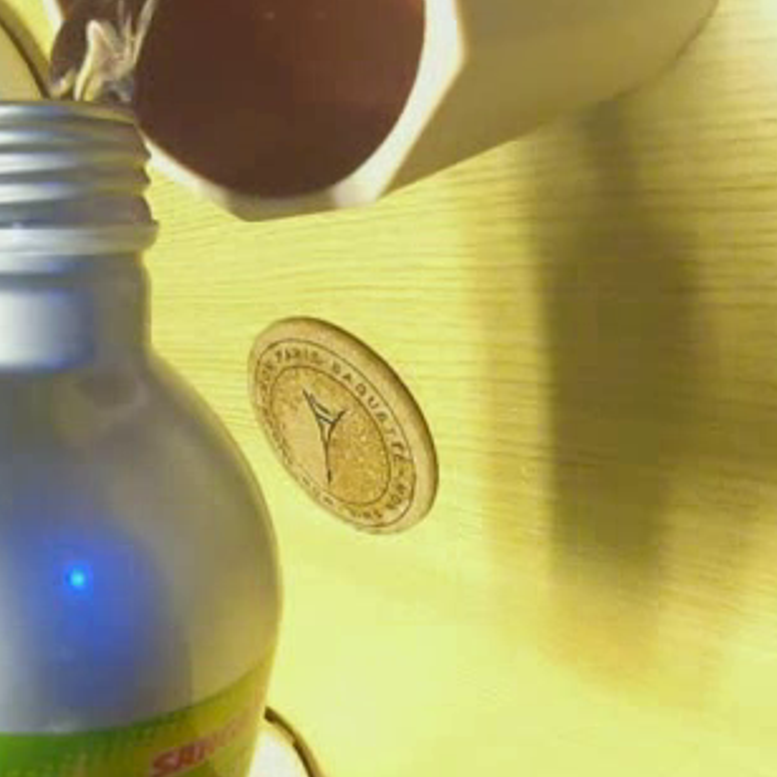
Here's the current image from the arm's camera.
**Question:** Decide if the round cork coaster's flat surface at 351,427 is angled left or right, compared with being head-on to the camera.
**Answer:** Left.

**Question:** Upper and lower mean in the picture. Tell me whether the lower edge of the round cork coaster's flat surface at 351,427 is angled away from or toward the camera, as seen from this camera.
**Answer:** Away from the camera.

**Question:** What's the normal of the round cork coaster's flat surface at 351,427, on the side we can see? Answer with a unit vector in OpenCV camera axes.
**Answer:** x=-0.61, y=0.43, z=-0.67

